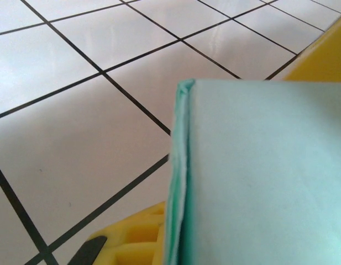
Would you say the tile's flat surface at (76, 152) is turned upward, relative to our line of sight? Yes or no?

Yes

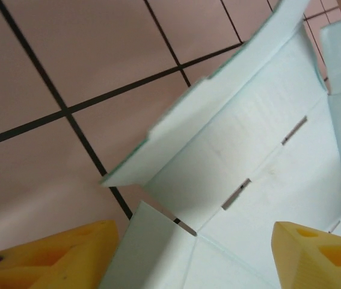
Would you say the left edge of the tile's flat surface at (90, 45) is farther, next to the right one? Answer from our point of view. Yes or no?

No

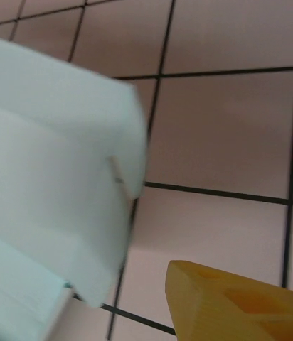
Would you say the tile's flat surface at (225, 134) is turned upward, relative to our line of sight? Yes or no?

Yes

